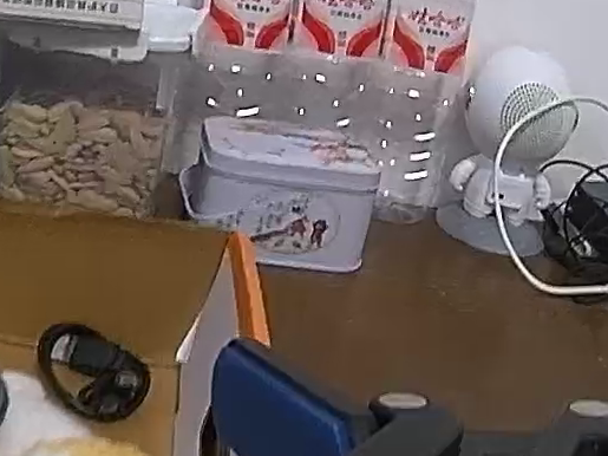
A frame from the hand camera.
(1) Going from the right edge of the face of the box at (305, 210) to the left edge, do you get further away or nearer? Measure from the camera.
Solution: Nearer
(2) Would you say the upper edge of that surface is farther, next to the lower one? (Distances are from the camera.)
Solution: No
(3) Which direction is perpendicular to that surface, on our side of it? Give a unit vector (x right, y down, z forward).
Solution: (0.24, 0.37, -0.90)
